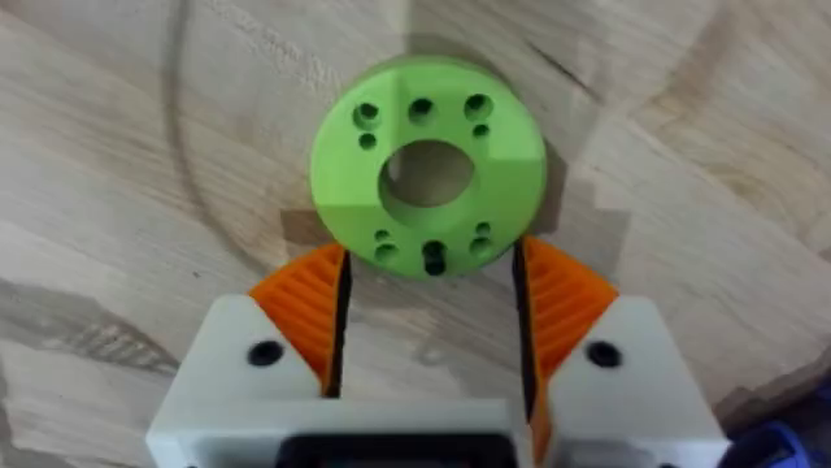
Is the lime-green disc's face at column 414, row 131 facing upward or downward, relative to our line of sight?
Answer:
down
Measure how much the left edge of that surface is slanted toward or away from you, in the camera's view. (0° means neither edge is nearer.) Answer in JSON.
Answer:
{"direction": "away", "degrees": 1}
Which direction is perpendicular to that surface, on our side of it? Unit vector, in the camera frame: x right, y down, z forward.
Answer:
x=-0.01, y=0.52, z=-0.85
